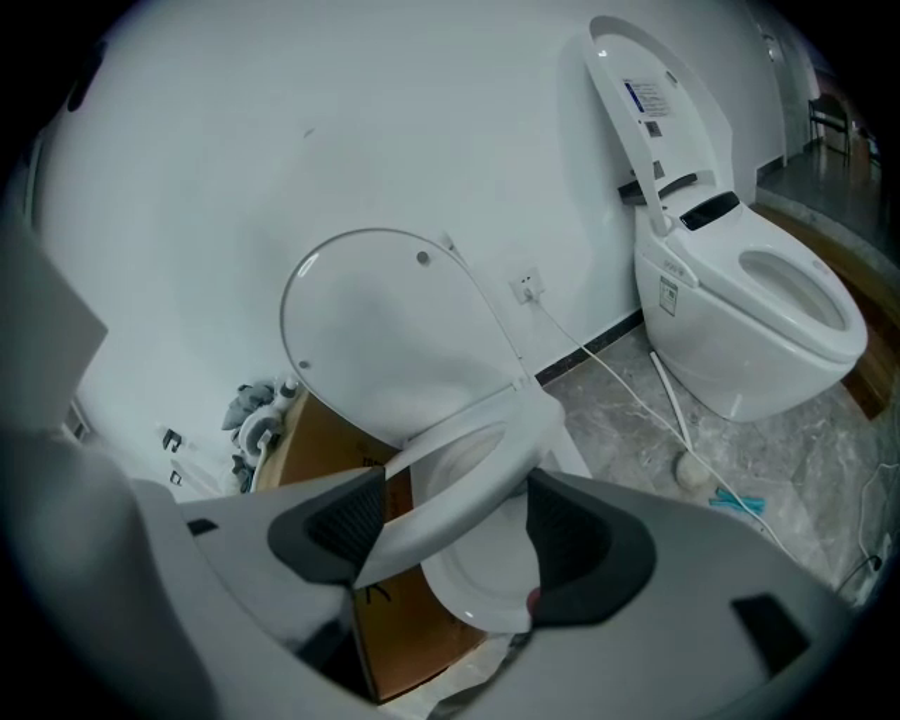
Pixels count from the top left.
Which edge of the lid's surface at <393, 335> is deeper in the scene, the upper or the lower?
Lower

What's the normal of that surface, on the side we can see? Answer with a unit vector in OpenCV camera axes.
(0.09, 0.56, -0.83)

